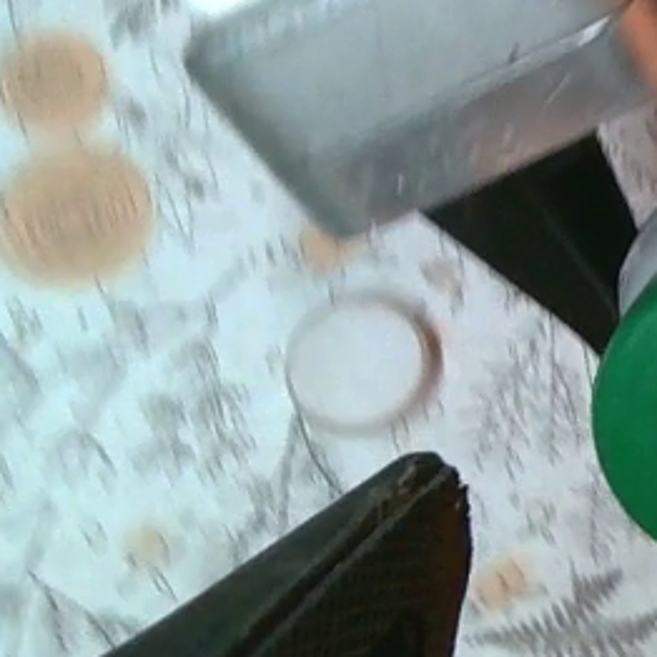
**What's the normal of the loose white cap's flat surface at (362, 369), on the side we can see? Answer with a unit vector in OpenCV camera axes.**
[-0.05, -0.09, -0.99]

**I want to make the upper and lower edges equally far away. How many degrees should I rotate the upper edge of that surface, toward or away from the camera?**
turn it toward the camera by 3 degrees

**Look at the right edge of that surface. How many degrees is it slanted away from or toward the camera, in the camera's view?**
toward the camera by 1 degree

